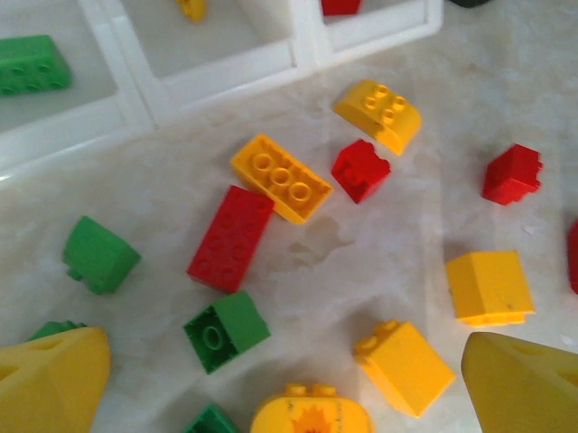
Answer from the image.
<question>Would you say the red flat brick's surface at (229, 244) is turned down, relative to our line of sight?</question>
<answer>no</answer>
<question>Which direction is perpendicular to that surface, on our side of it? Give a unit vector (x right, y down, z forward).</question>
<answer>(0.09, -0.34, -0.94)</answer>
